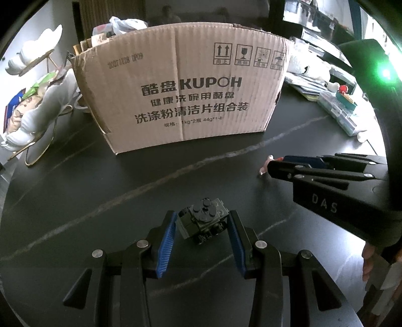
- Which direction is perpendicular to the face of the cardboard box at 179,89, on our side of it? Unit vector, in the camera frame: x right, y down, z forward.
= [0.20, 0.81, -0.55]
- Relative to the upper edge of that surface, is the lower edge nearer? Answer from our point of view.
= No
